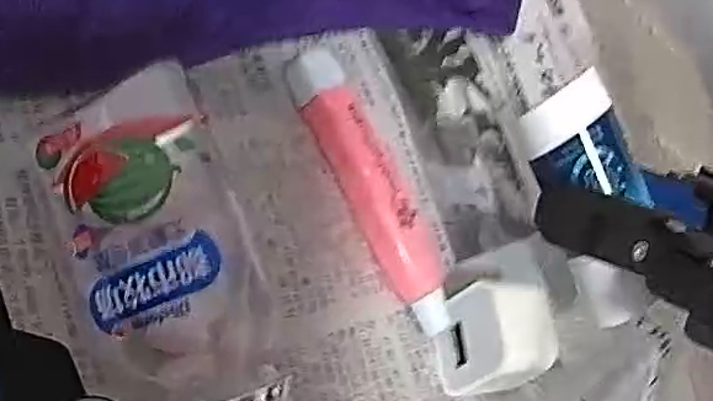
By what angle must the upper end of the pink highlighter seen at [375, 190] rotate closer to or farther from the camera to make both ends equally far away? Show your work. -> Ends: upper [296, 55]; lower [442, 330]
Axis, lower to upper (right, down, forward): [-0.50, -0.86, 0.02]
Result: Turn it closer to the camera by 1°.
